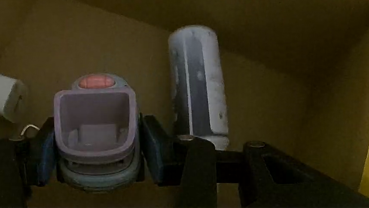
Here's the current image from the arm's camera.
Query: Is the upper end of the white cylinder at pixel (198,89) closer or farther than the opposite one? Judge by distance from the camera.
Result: Farther.
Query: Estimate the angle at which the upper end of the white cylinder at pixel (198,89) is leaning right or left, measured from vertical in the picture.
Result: 8 degrees left.
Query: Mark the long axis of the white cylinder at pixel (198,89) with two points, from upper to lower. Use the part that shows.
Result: (188,25) and (206,152)
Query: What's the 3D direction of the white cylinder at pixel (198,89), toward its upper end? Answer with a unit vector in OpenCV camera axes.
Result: [-0.12, -0.96, 0.27]
